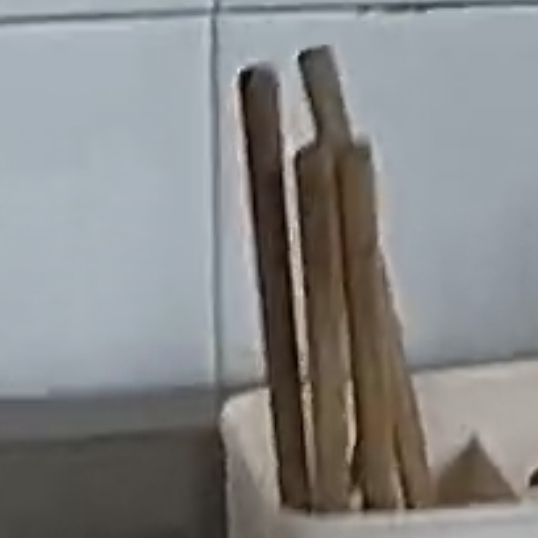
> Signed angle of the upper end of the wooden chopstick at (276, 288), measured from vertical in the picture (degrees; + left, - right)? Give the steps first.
Ends: upper (256, 64); lower (298, 511)
Result: 5
